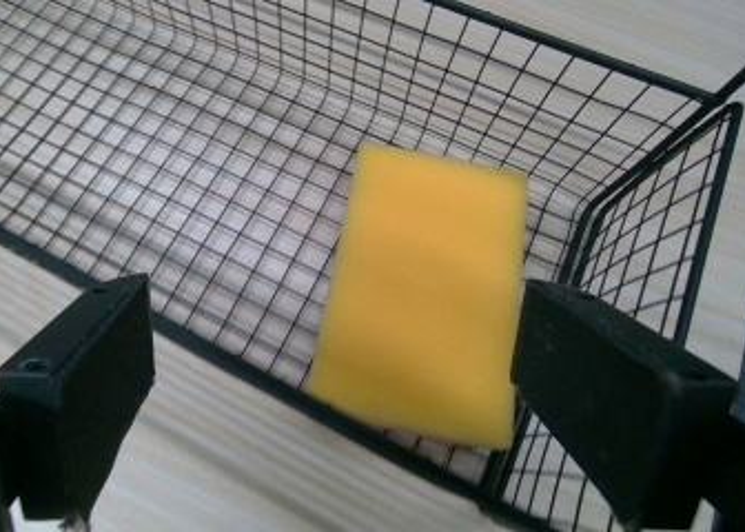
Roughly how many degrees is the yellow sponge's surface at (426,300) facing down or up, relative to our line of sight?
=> 17° up
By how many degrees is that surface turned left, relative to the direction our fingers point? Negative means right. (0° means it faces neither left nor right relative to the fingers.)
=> 3
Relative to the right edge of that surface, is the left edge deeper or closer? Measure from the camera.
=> closer
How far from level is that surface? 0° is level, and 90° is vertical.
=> 1°
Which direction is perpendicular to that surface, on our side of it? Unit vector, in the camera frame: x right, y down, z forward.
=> [0.13, -0.35, -0.93]
